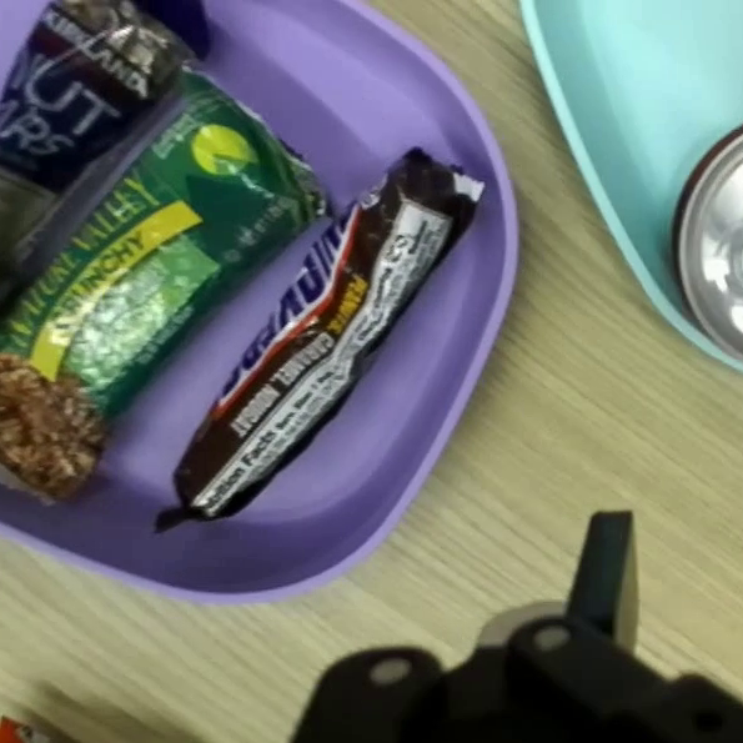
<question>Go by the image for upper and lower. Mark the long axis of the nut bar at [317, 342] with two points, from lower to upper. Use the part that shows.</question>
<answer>[174, 537] and [451, 159]</answer>
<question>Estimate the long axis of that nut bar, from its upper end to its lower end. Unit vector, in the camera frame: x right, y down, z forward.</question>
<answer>x=-0.56, y=0.79, z=0.27</answer>
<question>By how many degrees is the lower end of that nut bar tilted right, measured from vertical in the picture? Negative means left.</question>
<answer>-36</answer>
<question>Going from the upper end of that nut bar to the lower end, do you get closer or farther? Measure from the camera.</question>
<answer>farther</answer>
